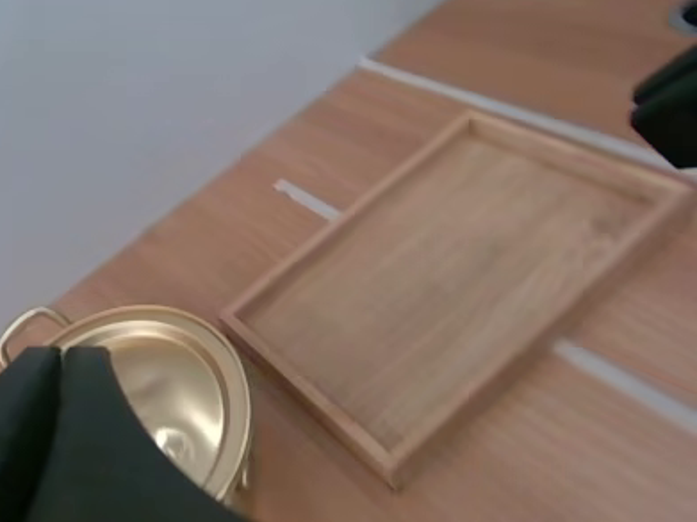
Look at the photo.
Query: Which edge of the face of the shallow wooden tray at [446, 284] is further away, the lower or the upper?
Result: upper
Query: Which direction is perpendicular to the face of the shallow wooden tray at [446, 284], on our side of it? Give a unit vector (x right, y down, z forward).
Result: (-0.17, -0.64, -0.75)
